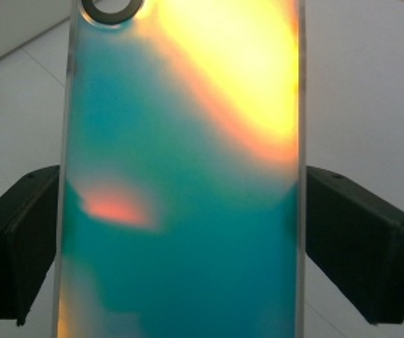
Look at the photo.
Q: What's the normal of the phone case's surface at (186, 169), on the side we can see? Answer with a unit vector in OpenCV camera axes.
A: x=0.15, y=-0.08, z=-0.99
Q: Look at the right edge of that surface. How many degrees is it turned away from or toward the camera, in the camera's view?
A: 6° away from the camera.
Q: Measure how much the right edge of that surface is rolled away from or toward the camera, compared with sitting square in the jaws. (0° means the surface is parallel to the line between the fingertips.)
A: 1° toward the camera.
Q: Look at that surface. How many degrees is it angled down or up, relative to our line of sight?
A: 4° up.
